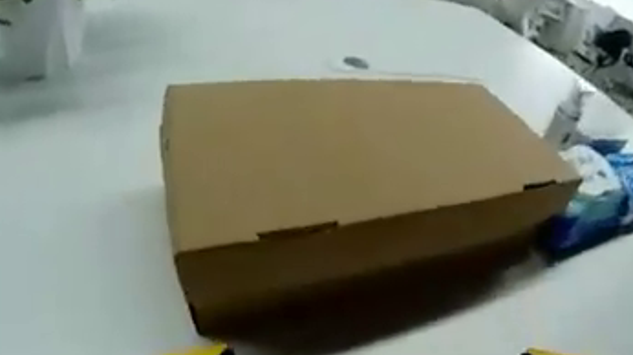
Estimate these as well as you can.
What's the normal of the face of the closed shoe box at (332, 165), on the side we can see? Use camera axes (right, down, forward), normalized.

x=0.14, y=-0.75, z=-0.65

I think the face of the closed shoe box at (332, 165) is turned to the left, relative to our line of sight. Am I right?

No.

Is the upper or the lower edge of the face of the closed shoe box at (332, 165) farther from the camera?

The upper edge.

